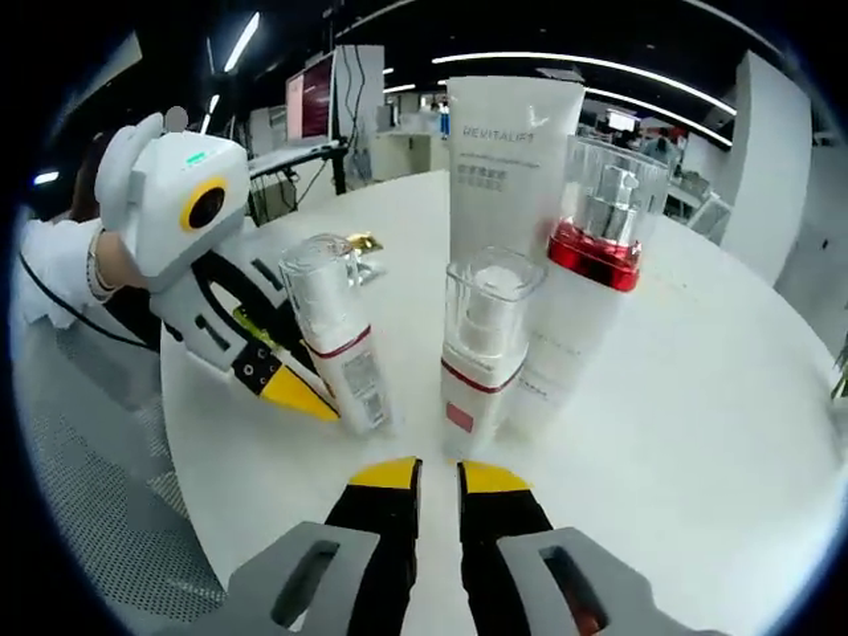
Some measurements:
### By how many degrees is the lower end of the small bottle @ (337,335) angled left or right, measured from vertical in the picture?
Right by 20 degrees

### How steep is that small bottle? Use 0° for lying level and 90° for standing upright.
85 degrees

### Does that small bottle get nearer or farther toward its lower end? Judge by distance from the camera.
Farther

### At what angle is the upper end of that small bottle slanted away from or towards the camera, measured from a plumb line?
Away by 5 degrees

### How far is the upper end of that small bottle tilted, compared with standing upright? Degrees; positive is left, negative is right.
1

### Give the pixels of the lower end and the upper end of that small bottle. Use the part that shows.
(375,429) and (307,238)

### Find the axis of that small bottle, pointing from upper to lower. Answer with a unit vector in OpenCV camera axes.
[0.09, 0.80, 0.59]

